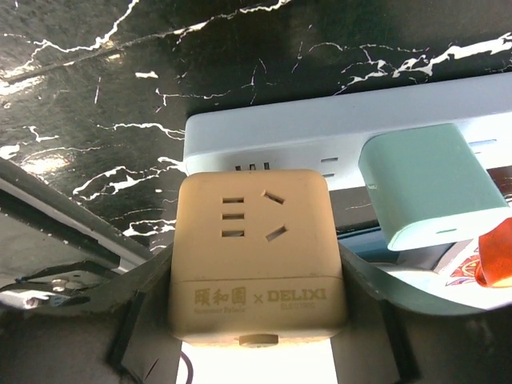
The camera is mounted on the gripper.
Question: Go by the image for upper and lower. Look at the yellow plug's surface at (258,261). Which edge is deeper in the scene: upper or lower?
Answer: upper

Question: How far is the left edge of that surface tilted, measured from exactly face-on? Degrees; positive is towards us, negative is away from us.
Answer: 0

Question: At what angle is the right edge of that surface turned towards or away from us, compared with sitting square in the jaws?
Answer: 0°

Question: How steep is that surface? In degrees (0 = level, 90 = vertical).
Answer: 86°

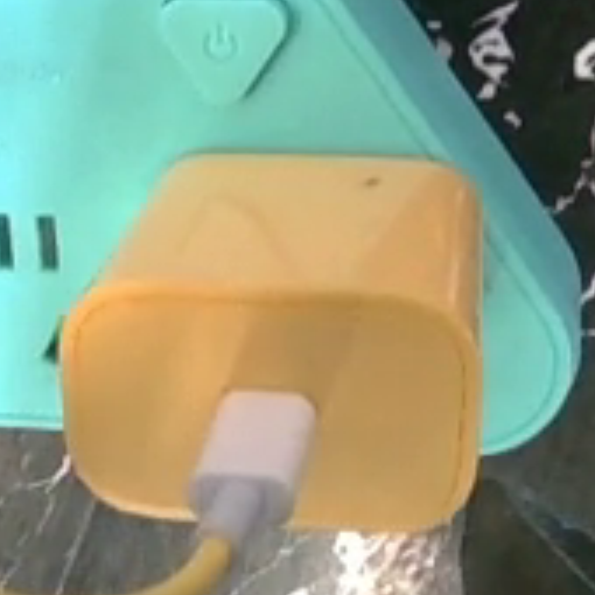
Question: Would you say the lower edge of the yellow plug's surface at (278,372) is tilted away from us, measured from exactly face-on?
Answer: yes

